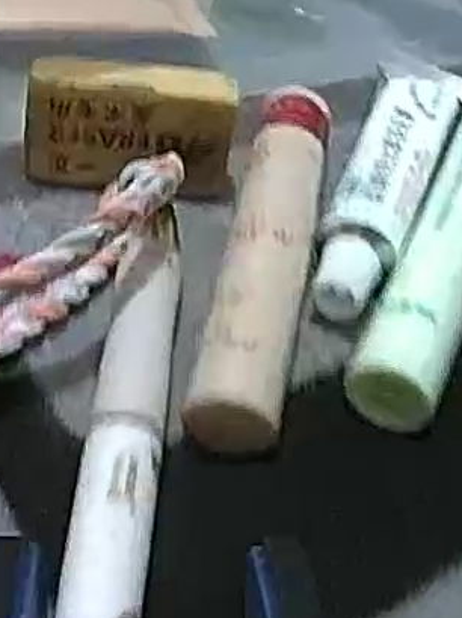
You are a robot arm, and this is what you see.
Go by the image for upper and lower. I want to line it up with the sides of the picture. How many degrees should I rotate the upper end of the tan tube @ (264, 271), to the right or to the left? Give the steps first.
Ends: upper (300, 88); lower (226, 454)
Result: turn it left by 11°
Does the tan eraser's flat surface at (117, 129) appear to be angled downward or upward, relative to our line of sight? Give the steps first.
Normal (right, down, forward): [0.02, 0.65, -0.76]
Result: down
